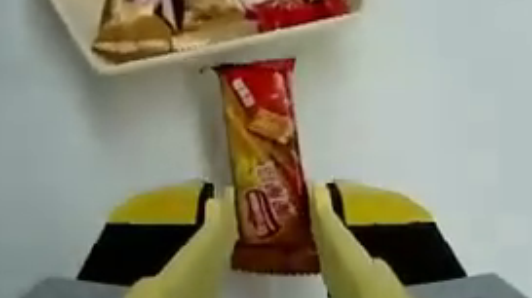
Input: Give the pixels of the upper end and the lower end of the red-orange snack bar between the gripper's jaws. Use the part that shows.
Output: (252,61) and (282,277)
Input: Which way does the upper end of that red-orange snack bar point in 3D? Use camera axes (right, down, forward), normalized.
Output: (-0.13, -0.97, 0.19)
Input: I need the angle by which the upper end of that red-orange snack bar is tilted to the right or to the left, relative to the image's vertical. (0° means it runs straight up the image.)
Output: 8 degrees left
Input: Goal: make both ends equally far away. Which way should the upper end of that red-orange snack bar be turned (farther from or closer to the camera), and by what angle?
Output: turn it 9 degrees closer to the camera
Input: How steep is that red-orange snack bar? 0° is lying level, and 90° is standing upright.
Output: 4 degrees
